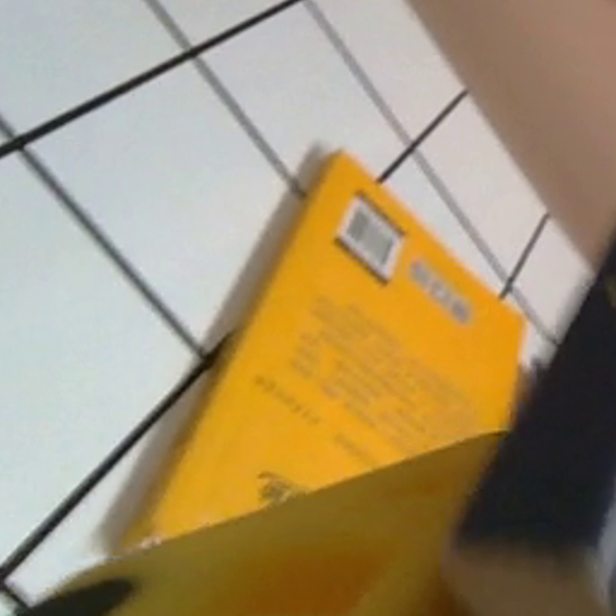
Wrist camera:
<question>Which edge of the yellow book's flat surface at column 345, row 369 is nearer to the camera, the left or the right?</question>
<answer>left</answer>
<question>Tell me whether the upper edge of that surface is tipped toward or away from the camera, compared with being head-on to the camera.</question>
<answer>away</answer>
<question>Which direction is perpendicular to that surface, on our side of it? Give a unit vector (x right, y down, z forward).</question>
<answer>[0.65, -0.37, -0.66]</answer>
